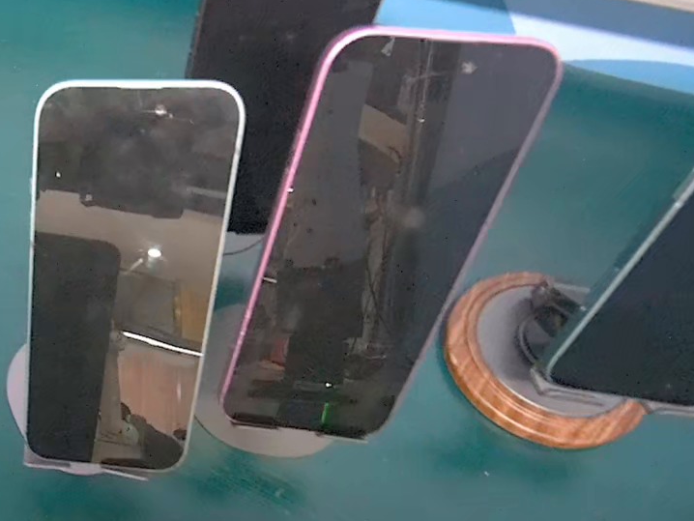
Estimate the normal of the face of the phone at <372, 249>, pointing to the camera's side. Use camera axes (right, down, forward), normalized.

[0.30, 0.40, -0.87]

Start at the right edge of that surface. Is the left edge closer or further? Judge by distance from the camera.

closer

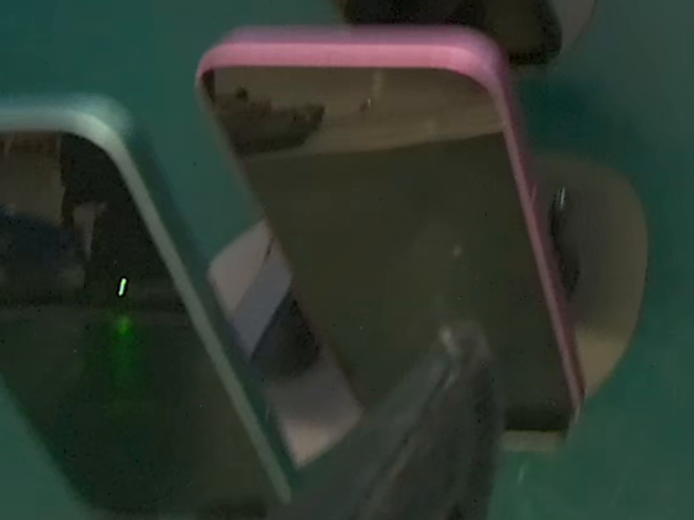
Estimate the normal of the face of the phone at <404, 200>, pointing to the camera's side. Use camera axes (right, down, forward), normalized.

[-0.37, 0.77, -0.52]

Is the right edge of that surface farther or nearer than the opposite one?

nearer

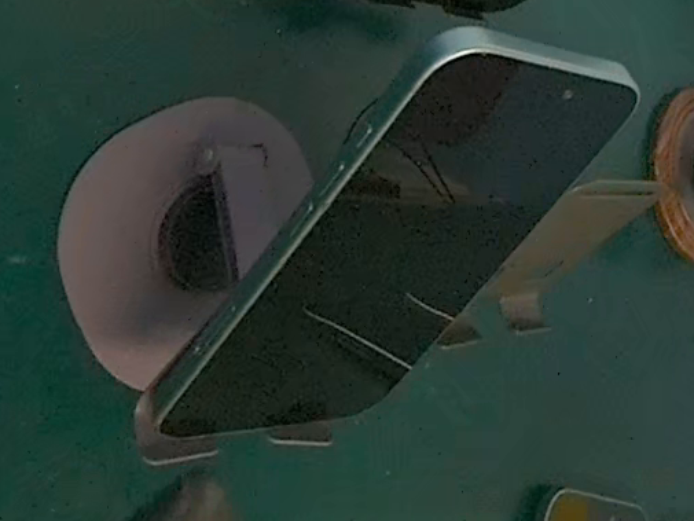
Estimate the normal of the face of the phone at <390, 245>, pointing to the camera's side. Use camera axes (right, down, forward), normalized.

[0.24, 0.80, -0.54]

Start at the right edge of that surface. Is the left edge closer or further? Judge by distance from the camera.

closer

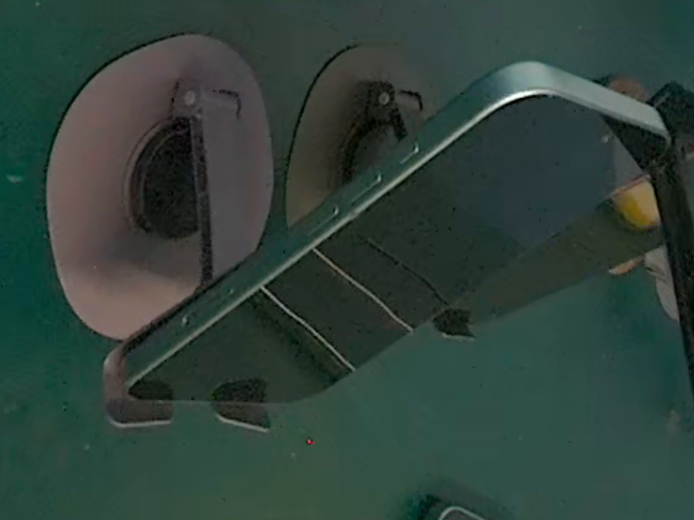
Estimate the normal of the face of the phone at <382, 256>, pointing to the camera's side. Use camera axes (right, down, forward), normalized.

[0.22, 0.88, -0.41]

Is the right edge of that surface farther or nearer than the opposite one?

farther

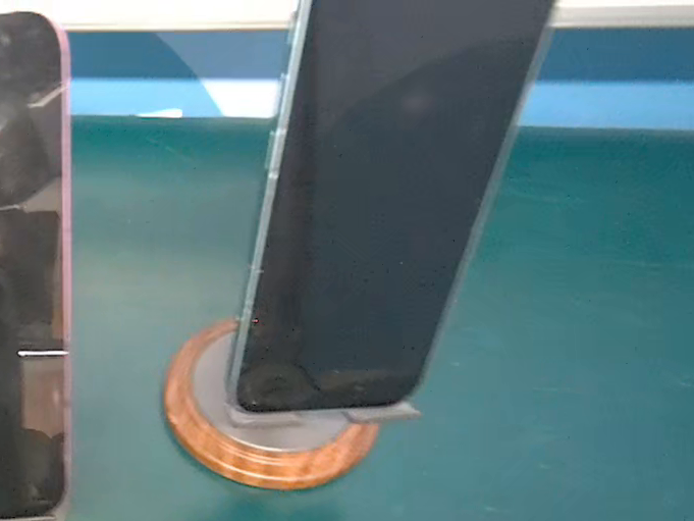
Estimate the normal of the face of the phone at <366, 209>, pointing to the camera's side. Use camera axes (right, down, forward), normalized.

[0.41, 0.30, -0.86]

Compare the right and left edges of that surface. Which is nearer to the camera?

the left edge

